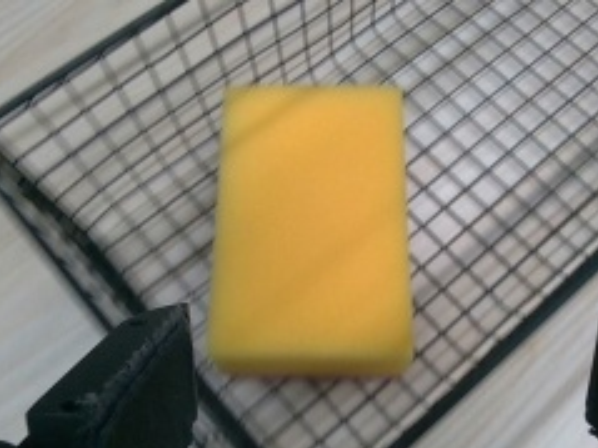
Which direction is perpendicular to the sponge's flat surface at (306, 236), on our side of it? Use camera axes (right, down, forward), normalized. (-0.06, -0.42, -0.90)
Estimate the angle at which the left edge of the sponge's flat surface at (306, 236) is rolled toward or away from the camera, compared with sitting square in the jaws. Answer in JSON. {"direction": "toward", "degrees": 1}
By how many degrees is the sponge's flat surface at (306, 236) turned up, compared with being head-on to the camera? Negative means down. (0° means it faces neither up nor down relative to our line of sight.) 24
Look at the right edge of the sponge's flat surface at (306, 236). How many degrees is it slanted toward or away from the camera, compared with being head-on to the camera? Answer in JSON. {"direction": "toward", "degrees": 3}
